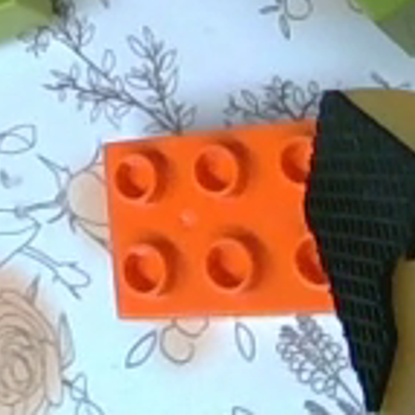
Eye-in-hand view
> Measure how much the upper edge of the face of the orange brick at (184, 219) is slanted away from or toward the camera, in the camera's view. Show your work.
Normal (right, down, forward): x=-0.33, y=-0.08, z=-0.94
Result: Away by 5 degrees
